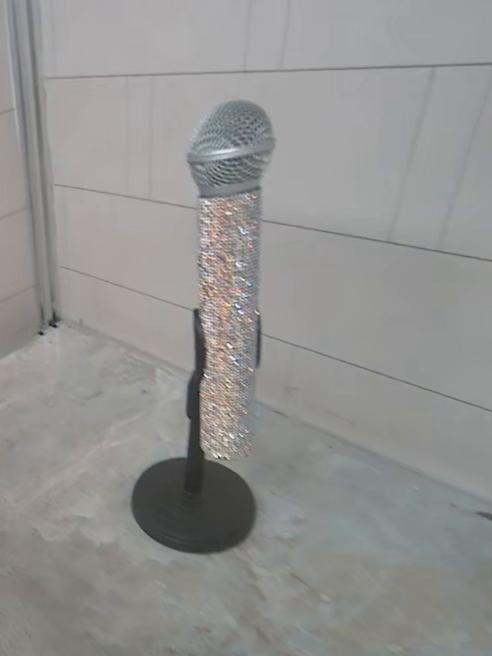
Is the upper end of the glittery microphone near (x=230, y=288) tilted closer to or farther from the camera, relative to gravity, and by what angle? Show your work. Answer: Ends: upper (x=231, y=101); lower (x=229, y=459)
Axis, lower to upper (right, down, forward): x=-0.01, y=-0.93, z=-0.36
Up: x=0.06, y=-0.87, z=-0.49
Result: 8 degrees farther from the camera
